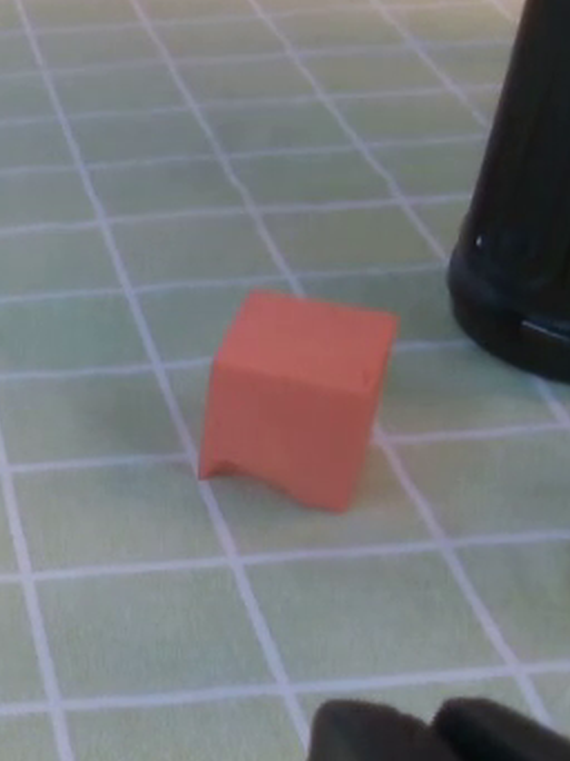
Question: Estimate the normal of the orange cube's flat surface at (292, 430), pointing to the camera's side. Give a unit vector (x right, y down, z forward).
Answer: [-0.22, 0.52, -0.82]

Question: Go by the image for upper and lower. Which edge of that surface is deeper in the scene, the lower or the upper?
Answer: Lower.

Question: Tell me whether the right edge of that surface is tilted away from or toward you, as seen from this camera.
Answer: Toward.

